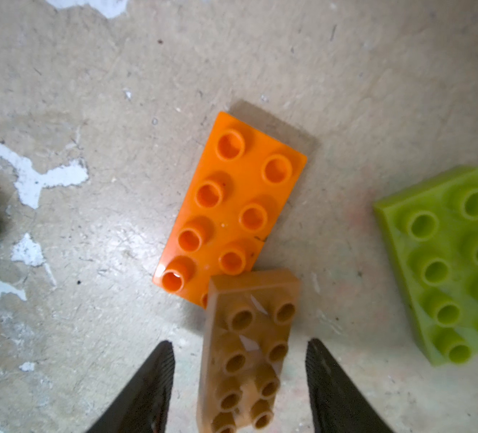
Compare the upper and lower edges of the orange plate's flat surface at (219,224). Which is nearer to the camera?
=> The upper edge.
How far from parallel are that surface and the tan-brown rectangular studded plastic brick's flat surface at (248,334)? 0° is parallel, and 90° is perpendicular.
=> 17°.
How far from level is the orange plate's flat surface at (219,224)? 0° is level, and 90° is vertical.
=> 1°.
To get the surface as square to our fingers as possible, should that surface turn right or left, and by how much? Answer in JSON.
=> {"turn": "right", "degrees": 5}
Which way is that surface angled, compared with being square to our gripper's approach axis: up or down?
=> Up.
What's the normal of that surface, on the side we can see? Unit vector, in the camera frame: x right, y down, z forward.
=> (-0.09, 0.26, -0.96)
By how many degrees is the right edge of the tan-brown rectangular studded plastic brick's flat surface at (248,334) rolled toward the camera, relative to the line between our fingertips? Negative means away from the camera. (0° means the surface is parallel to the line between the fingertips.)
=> -12
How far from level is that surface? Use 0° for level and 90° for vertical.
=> 16°.
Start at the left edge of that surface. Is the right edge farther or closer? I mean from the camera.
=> Farther.
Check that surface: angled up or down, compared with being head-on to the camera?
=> Down.
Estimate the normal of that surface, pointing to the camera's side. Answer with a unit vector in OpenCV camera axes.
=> (0.21, 0.26, -0.94)
